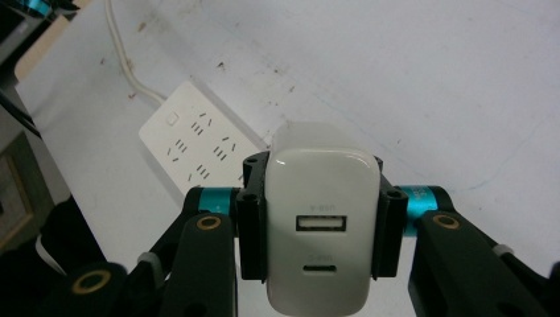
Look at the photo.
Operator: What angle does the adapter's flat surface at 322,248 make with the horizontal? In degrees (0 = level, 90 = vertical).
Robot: 34 degrees
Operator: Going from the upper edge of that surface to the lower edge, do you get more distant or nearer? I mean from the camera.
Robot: More distant
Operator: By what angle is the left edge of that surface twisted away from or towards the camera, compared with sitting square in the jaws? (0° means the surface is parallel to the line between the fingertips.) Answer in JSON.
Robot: {"direction": "away", "degrees": 2}
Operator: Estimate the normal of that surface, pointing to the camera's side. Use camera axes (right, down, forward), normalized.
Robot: x=-0.04, y=0.25, z=-0.97
